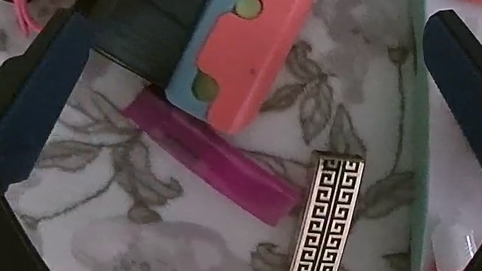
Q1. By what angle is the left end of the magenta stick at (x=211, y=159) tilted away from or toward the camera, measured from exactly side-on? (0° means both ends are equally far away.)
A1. Toward the camera by 3 degrees

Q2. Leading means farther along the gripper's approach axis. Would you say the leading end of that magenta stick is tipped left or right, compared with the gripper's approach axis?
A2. Left

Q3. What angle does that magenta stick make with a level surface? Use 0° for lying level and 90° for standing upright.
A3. 1 degree

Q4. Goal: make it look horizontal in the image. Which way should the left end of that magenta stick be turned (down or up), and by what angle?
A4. Turn it down by 35 degrees

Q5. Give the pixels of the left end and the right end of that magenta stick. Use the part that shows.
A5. (x=133, y=99) and (x=293, y=212)

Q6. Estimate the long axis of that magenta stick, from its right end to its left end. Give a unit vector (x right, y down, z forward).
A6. [-0.80, -0.59, -0.07]

